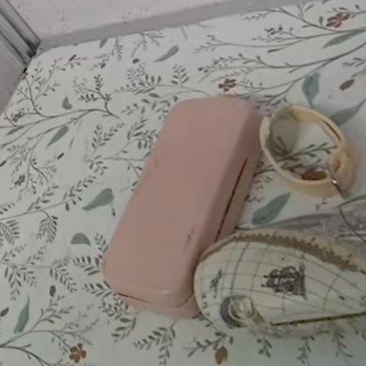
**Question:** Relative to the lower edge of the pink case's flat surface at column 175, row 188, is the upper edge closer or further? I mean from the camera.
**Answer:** further

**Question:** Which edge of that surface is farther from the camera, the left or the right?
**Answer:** left

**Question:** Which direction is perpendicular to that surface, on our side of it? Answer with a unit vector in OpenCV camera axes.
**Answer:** (-0.44, -0.58, -0.69)

